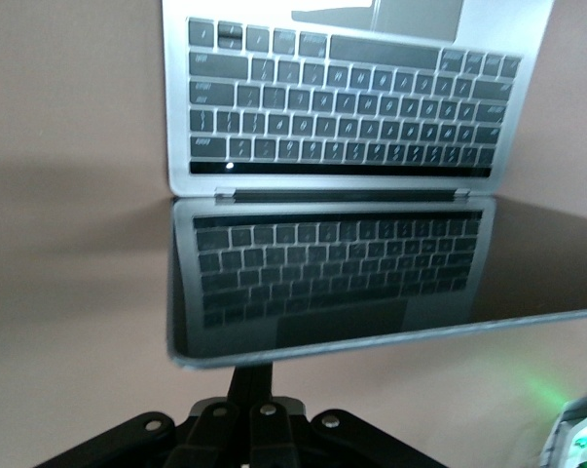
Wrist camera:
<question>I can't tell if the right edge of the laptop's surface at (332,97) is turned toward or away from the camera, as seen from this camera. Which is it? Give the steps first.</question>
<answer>Normal (right, down, forward): (0.30, 0.38, -0.88)
Result: away from the camera</answer>
